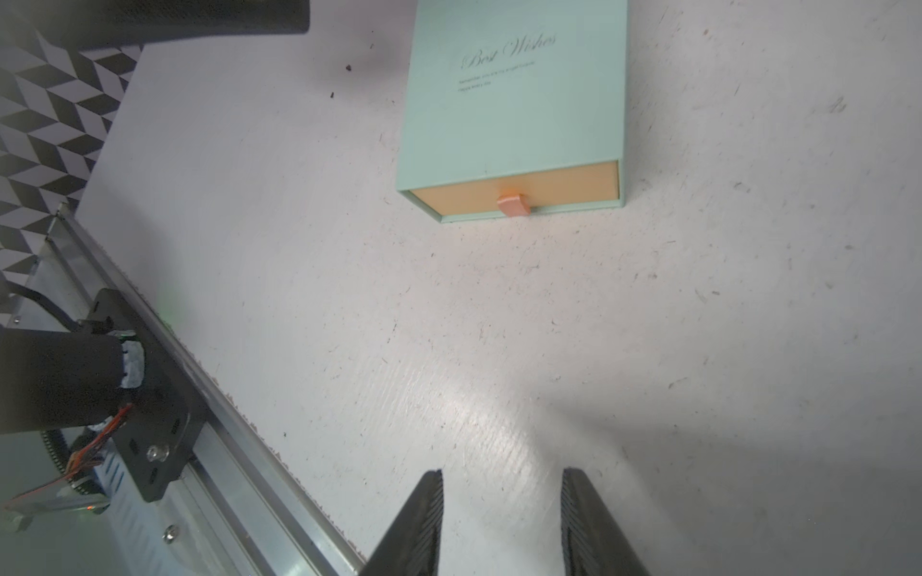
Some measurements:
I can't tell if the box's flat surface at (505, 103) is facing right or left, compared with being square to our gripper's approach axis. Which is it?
Left.
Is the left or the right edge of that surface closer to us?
Right.
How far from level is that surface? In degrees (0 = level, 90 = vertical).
1°.
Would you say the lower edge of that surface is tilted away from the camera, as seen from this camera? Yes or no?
No.
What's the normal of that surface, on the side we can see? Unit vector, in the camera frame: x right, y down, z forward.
x=-0.42, y=-0.21, z=-0.88
